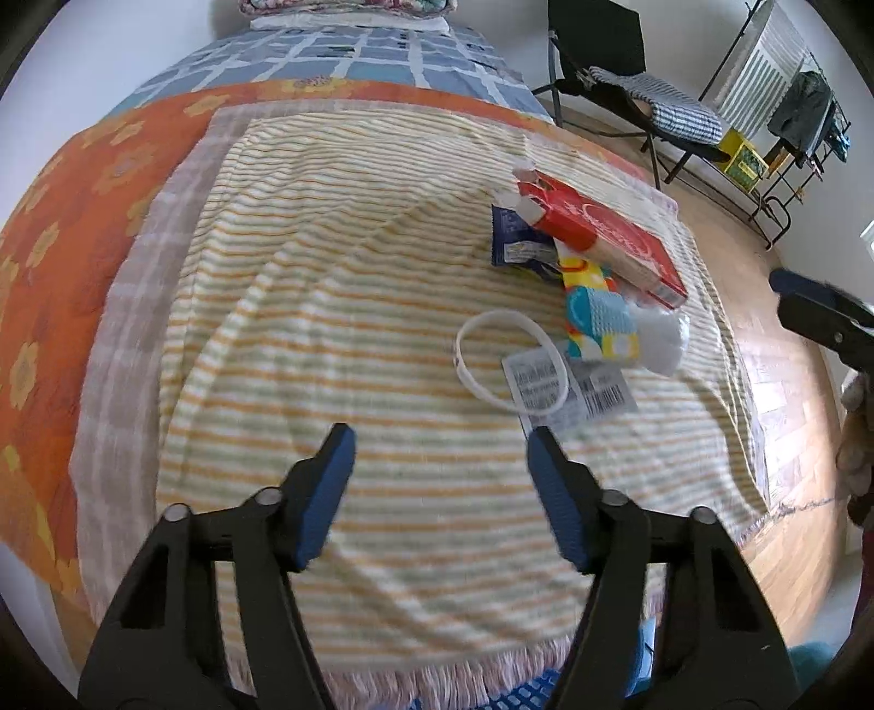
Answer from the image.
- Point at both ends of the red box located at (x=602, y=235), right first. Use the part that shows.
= (x=687, y=298) and (x=511, y=182)
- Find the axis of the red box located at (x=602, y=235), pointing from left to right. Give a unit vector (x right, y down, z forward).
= x=0.91, y=0.37, z=0.16
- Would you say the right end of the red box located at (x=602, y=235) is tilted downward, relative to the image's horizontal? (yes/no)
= yes
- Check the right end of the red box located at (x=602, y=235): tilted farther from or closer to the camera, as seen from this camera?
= farther from the camera
